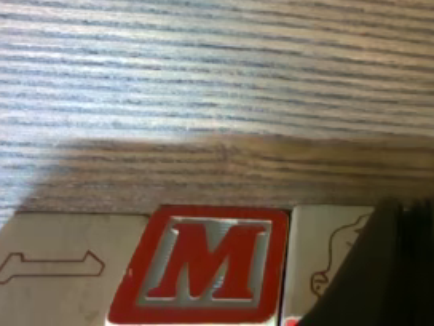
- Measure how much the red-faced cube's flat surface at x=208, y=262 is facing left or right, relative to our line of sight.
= 7° left
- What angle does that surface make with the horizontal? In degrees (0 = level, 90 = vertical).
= 89°
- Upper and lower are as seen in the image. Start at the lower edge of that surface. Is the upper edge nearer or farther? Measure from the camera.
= farther
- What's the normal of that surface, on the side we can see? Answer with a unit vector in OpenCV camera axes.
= [-0.06, -0.79, -0.61]
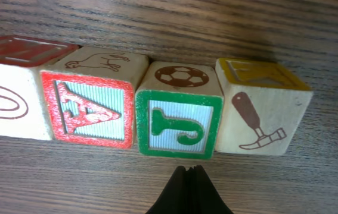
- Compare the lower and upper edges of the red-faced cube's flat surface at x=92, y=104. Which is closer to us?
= the upper edge
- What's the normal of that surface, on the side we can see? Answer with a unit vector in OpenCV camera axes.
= [-0.08, 0.49, -0.87]
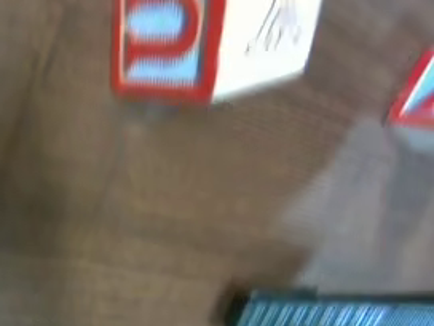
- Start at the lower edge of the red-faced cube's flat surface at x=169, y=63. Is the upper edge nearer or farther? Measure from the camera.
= nearer
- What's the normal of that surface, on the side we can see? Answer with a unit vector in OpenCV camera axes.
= [-0.60, 0.25, -0.76]
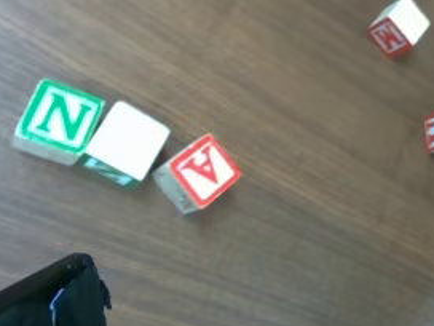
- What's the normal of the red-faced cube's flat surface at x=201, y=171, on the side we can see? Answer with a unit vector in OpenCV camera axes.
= [0.36, -0.16, -0.92]
